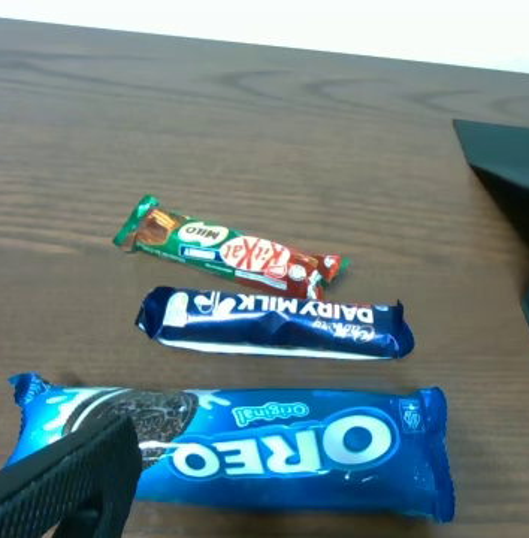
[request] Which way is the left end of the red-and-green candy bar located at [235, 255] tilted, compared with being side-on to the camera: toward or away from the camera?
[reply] away from the camera
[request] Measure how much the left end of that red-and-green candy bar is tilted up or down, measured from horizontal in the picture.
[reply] 17° up
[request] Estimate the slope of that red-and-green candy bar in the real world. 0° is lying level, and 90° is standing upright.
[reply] 0°
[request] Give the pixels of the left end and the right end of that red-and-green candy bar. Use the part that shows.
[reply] [120, 219] and [339, 287]
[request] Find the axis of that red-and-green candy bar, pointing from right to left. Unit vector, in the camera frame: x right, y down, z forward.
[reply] x=-0.92, y=-0.29, z=0.26
